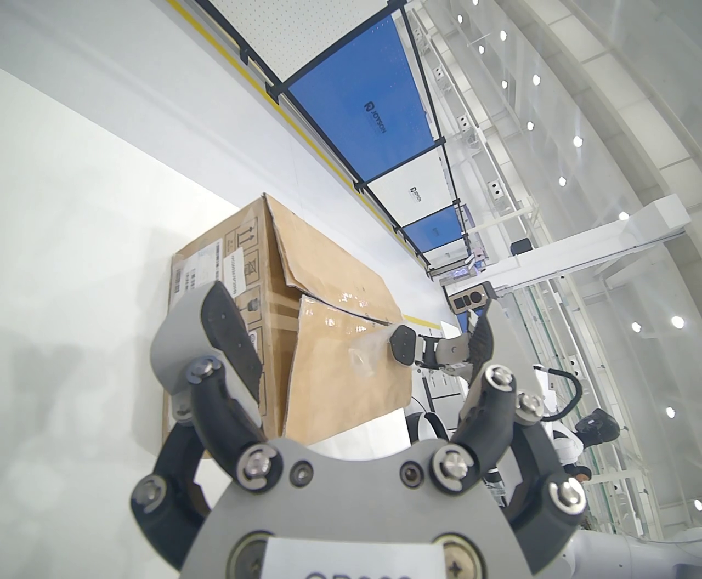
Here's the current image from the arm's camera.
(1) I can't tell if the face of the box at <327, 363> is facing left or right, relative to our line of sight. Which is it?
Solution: Right
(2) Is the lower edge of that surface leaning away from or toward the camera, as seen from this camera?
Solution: Toward the camera
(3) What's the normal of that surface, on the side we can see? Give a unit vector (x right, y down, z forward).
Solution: (0.83, -0.30, -0.47)
